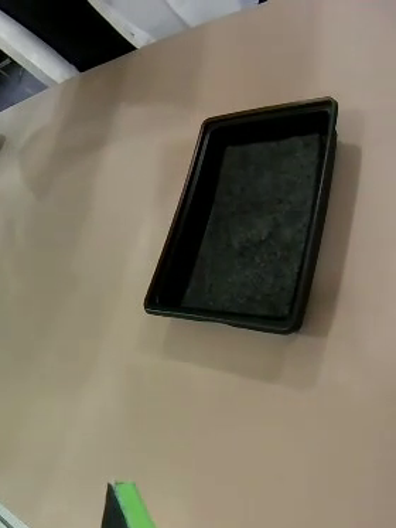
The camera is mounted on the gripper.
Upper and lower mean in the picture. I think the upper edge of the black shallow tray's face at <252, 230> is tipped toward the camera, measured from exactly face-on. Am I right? no
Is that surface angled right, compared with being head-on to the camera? no
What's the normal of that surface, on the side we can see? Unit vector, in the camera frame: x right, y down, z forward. x=-0.56, y=-0.47, z=-0.69
